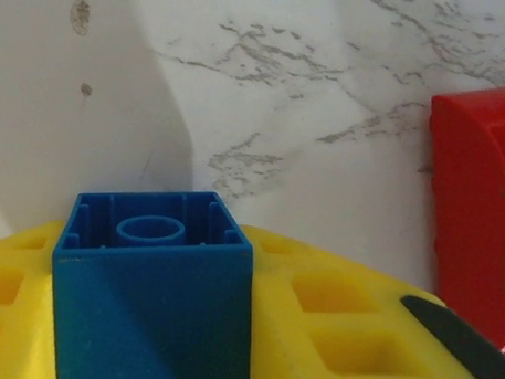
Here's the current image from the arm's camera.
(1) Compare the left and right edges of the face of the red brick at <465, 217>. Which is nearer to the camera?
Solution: Right.
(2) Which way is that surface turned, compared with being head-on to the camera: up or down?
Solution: Down.
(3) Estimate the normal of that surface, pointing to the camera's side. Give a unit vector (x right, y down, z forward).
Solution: (-0.94, 0.16, -0.30)
